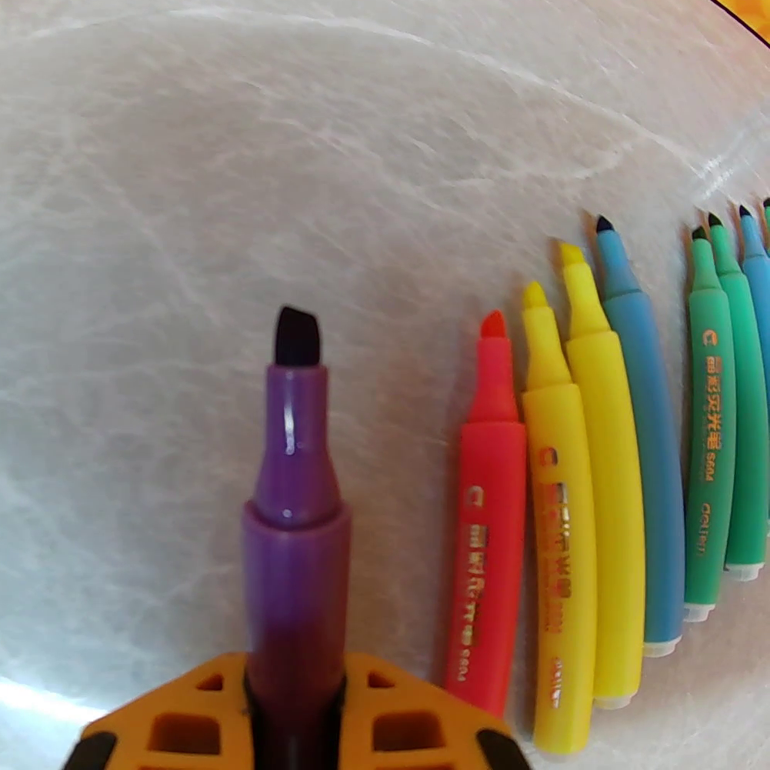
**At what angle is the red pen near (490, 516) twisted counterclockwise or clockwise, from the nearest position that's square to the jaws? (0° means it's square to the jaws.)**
5° clockwise

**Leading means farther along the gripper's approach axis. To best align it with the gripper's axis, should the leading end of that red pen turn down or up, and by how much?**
Turn it 53° down

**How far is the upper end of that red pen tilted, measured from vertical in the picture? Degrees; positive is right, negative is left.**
3

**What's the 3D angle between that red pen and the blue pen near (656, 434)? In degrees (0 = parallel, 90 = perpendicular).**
10°

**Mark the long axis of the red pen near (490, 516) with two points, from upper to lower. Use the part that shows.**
(489, 311) and (467, 716)

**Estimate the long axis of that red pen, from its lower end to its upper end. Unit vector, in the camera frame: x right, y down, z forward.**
(0.02, -0.98, 0.21)

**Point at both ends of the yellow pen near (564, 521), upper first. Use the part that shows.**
(528, 284) and (556, 755)

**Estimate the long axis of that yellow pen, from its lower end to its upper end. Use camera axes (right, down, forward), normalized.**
(-0.13, -0.98, 0.16)

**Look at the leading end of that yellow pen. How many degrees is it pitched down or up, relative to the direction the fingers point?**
54° up

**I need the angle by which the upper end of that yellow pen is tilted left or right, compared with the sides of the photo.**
3° left

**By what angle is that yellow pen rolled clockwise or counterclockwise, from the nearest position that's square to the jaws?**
6° counterclockwise

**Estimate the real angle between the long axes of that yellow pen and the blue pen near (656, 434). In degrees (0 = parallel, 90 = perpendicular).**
1°

